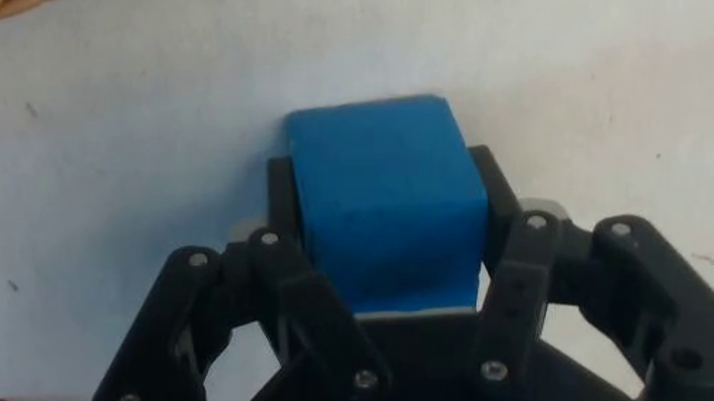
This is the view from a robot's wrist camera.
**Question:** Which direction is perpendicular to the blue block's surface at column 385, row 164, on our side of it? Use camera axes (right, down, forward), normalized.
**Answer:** [-0.08, -0.85, -0.52]

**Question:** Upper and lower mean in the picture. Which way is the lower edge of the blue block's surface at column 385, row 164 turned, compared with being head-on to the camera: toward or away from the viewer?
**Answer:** Toward.

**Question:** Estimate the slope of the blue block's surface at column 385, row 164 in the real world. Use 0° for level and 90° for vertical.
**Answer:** 82°.

